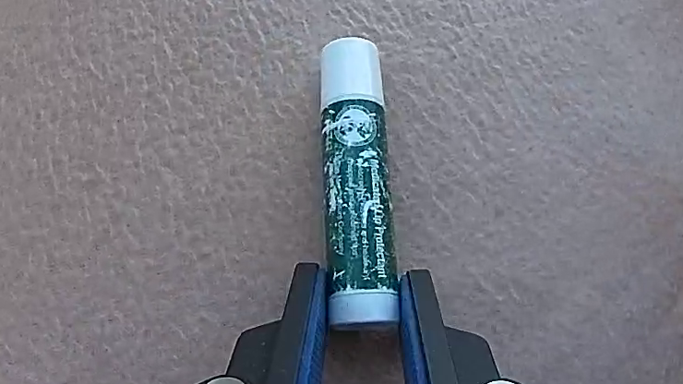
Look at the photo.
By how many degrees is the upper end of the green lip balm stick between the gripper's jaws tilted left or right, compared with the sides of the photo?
2 degrees left.

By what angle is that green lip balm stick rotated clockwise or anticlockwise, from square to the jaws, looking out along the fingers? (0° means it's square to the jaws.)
3 degrees anticlockwise.

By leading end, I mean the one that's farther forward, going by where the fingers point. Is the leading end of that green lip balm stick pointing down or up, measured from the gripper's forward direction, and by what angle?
48 degrees up.

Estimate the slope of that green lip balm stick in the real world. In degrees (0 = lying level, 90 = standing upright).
2 degrees.

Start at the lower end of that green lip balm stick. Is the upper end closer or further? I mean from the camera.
Further.

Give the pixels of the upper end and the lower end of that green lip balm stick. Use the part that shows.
352,37 and 362,327

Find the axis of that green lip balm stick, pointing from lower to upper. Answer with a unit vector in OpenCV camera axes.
x=-0.02, y=-0.93, z=0.36

